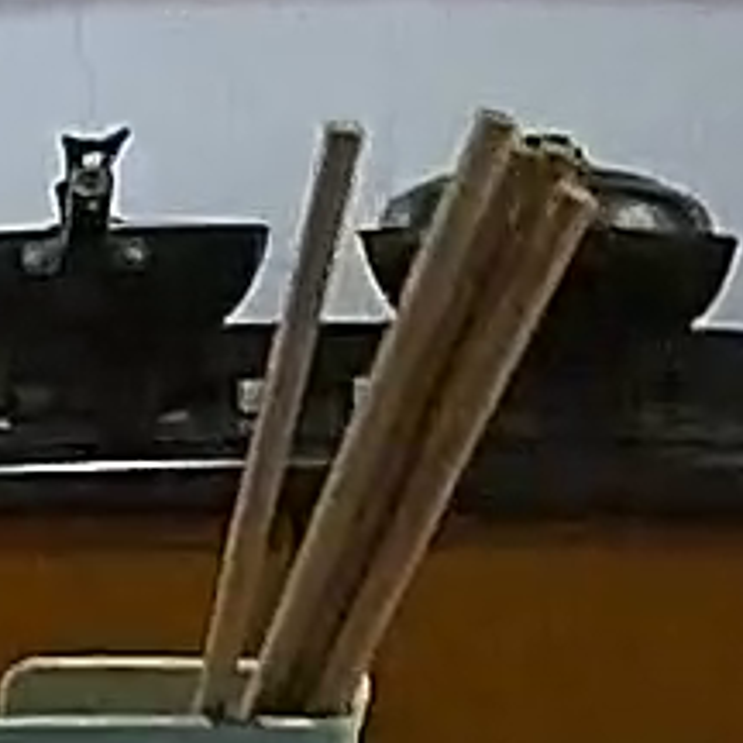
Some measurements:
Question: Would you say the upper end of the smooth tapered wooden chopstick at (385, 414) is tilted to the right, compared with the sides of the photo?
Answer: Yep

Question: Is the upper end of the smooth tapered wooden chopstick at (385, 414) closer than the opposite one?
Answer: Yep

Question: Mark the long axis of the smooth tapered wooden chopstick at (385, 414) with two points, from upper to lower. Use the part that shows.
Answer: (507, 117) and (265, 713)

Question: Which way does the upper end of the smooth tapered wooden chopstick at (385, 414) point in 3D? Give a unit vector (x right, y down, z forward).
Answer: (0.34, -0.86, -0.38)

